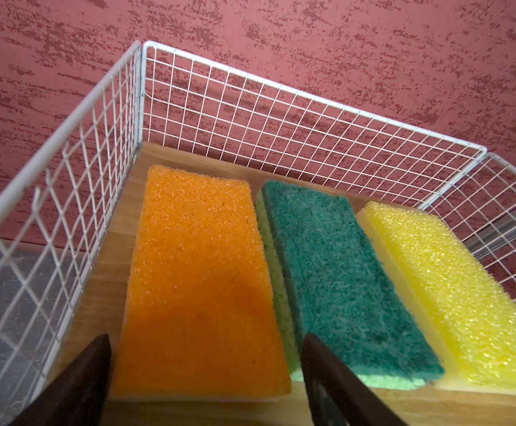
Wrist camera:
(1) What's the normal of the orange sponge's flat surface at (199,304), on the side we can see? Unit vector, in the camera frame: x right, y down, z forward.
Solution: [0.40, -0.66, -0.64]
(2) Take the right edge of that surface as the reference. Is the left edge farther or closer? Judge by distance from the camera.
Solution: Closer
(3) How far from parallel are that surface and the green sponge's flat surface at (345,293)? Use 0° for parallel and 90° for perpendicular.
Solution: 2 deg
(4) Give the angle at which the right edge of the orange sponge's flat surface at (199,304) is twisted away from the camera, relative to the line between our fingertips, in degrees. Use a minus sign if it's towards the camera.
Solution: 14
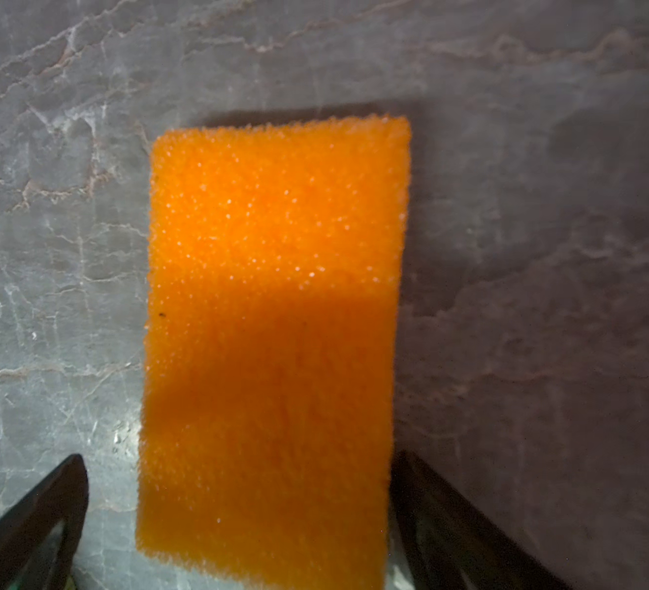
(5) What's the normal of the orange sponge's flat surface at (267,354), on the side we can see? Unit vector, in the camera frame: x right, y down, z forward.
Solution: [0.02, 0.03, -1.00]
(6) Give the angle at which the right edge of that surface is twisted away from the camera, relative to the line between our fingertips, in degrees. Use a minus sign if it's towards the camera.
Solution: -14
